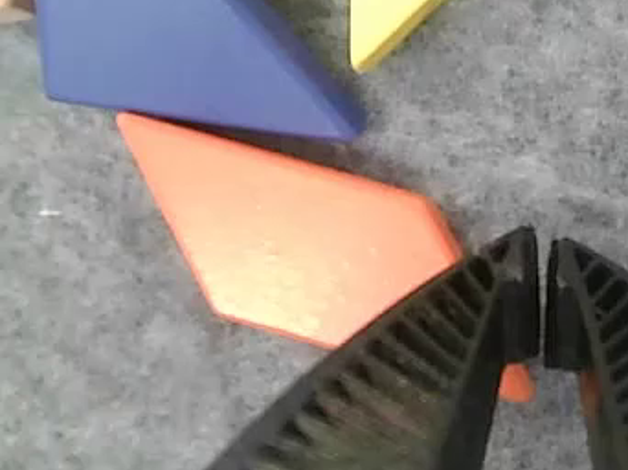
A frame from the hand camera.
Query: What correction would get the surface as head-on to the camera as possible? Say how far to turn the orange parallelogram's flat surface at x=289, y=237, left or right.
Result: Turn it right by 18°.
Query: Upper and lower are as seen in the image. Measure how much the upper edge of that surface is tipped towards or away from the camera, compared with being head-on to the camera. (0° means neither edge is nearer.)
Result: Towards by 7°.
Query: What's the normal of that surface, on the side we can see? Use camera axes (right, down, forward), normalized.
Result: (-0.28, 0.12, -0.95)
